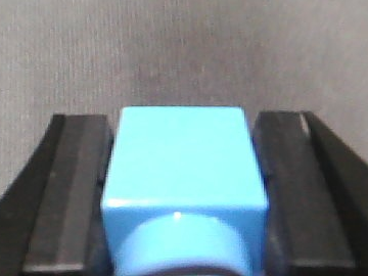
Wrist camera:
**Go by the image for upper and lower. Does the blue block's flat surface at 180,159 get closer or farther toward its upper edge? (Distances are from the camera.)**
Farther.

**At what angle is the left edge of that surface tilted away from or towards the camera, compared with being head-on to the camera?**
3 deg towards.

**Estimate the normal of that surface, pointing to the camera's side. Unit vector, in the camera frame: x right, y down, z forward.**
(0.04, -0.75, -0.66)

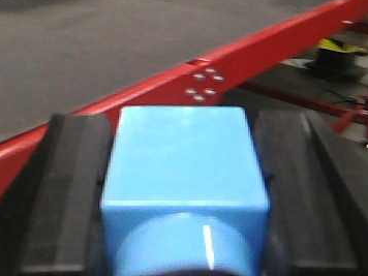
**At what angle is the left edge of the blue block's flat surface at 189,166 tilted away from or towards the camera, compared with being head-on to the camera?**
7 deg towards.

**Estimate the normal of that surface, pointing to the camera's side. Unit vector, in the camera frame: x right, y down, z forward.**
(0.07, -0.84, -0.53)

